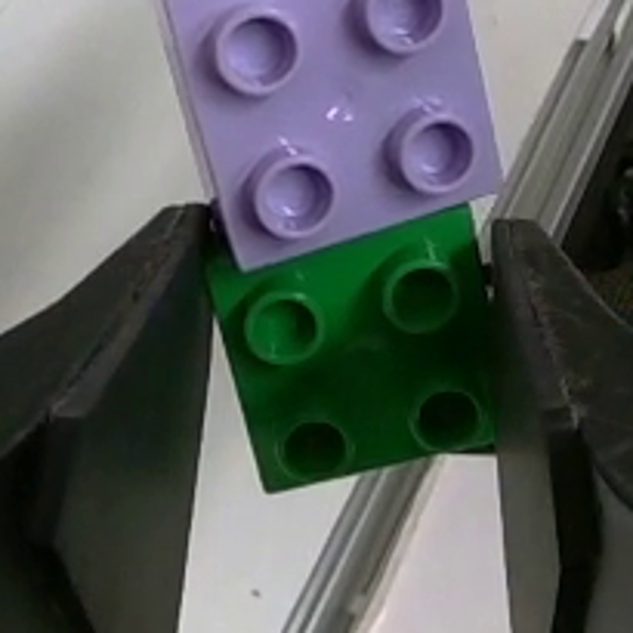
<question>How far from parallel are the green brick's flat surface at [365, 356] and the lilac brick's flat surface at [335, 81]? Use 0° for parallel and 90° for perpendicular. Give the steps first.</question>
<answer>Normal (right, down, forward): (0.13, 0.42, -0.90)
Other normal: (0.16, 0.35, -0.92)
Result: 5 deg.</answer>
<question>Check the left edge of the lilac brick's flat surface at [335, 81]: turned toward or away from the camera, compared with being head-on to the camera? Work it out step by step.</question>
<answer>Normal (right, down, forward): (0.16, 0.35, -0.92)
Result: Toward the camera.</answer>
